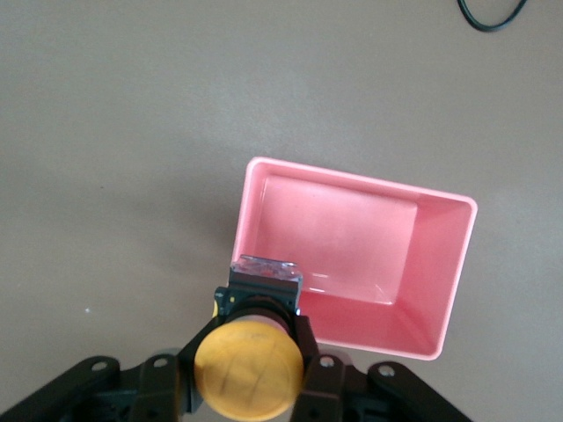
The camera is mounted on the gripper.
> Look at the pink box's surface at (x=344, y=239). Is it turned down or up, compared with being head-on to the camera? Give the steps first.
Normal (right, down, forward): x=0.00, y=0.12, z=-0.99
Result: down
